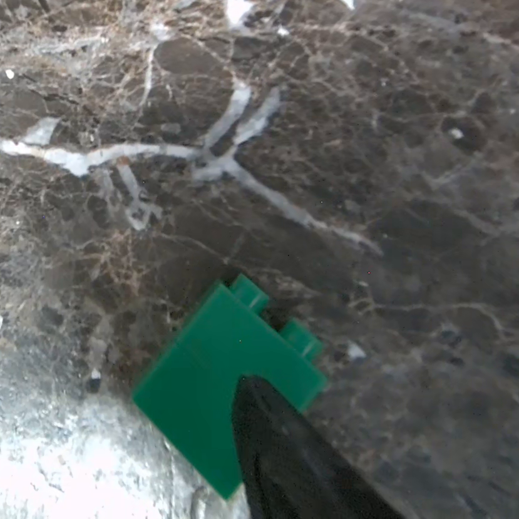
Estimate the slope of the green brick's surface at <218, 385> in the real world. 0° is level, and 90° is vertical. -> 1 deg
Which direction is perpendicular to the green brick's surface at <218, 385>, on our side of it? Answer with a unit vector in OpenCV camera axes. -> [0.14, 0.06, -0.99]
